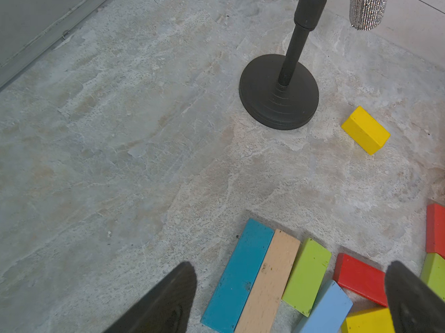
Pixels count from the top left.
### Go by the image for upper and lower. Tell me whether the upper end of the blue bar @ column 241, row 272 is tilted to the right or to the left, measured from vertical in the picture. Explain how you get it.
Ends: upper column 263, row 223; lower column 214, row 331
Result: right

